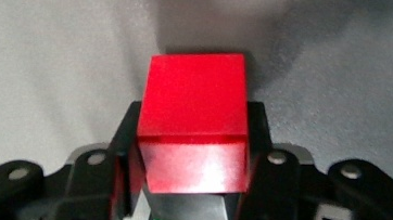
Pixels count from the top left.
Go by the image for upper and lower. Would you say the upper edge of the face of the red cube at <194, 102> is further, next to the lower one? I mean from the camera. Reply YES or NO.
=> YES
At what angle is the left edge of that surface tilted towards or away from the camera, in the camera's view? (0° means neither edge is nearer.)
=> Away by 3°
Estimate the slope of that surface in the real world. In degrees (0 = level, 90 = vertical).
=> 89°
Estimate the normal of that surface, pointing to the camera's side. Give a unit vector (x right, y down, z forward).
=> [-0.03, -0.62, -0.79]
